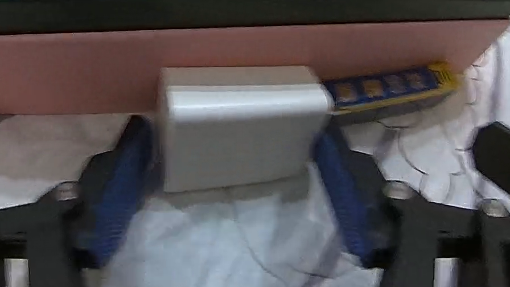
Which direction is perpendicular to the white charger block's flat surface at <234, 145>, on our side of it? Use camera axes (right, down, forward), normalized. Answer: [0.29, 0.73, -0.62]
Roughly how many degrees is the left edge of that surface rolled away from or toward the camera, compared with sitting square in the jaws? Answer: 13 deg toward
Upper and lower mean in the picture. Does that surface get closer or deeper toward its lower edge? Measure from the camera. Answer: deeper
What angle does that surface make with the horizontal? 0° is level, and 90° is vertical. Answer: 67 deg
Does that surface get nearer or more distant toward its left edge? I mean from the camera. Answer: nearer
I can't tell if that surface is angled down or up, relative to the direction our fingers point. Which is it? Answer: down
